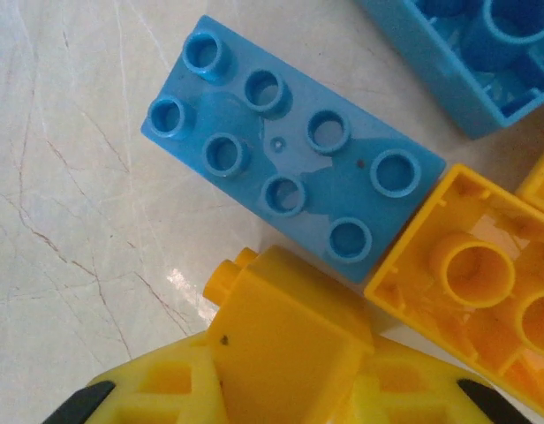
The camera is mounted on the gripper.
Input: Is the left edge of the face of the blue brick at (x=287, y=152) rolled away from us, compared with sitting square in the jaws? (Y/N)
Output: Y
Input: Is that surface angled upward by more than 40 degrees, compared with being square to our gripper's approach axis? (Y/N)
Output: N
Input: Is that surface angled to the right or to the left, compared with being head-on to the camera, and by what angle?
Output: 11 degrees to the left
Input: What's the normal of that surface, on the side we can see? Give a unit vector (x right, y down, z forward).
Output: x=-0.24, y=0.07, z=-0.97
